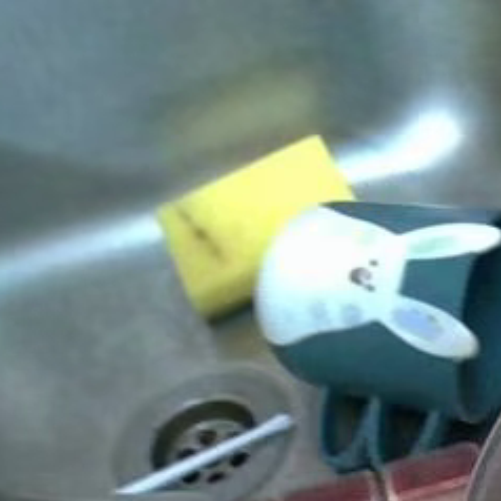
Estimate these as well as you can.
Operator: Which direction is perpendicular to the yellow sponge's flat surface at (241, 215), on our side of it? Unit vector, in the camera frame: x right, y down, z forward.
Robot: (-0.30, -0.59, -0.75)
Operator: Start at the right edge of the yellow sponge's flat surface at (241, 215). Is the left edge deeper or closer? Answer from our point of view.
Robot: Deeper.
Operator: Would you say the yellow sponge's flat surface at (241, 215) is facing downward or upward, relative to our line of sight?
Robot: Up.
